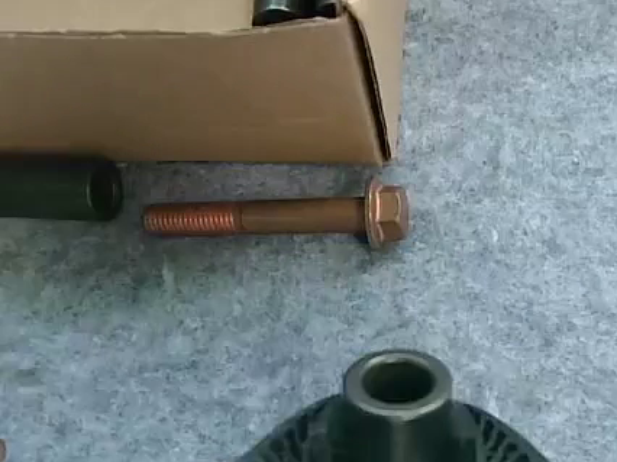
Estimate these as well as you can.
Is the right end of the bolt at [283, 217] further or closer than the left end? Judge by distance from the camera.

closer

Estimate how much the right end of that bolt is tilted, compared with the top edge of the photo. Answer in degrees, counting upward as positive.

2

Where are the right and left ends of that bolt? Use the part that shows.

[408, 213] and [143, 221]

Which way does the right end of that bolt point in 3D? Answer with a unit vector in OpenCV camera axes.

x=0.95, y=-0.04, z=-0.30

